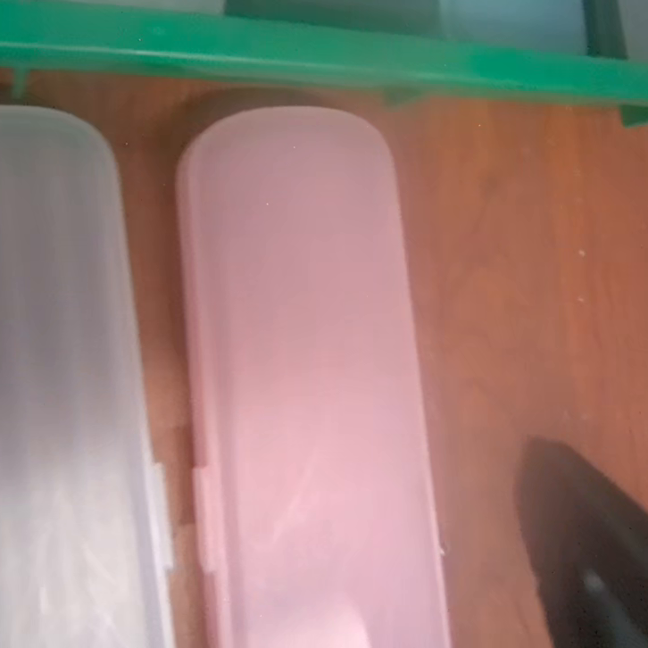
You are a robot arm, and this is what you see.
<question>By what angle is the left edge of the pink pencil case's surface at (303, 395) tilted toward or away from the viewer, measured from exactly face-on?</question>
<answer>25° toward</answer>
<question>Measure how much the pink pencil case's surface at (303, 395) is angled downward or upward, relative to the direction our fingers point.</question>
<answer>38° up</answer>
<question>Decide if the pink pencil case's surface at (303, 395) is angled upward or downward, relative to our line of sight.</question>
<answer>down</answer>
